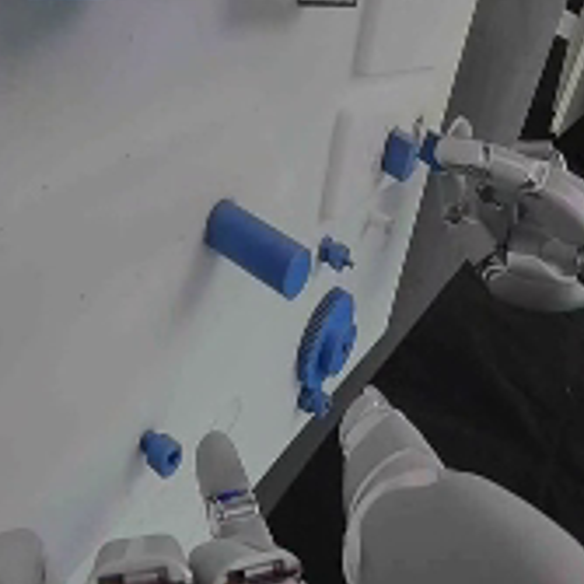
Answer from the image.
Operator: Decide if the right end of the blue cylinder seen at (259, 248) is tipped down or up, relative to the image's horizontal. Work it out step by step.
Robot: Ends: right (307, 282); left (210, 214)
Result: down
